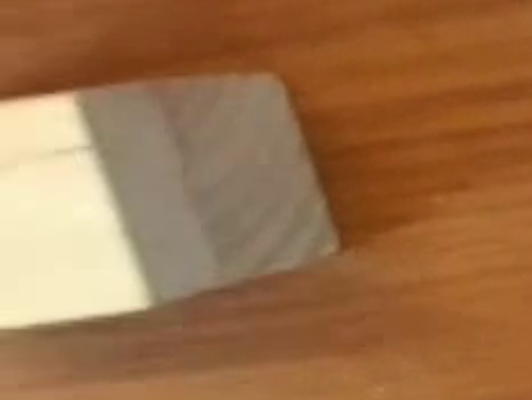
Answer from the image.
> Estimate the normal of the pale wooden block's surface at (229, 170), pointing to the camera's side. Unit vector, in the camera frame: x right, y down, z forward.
x=0.83, y=-0.18, z=-0.52
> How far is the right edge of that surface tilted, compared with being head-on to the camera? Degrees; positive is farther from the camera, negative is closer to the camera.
57
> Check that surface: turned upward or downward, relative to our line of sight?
Up.
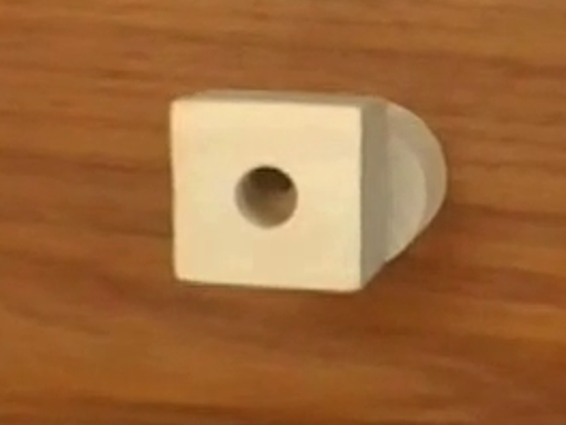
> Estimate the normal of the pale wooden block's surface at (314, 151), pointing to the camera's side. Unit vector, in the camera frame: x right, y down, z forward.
x=-0.25, y=0.12, z=-0.96
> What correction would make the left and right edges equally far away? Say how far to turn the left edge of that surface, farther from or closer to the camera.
Turn it closer to the camera by 13 degrees.
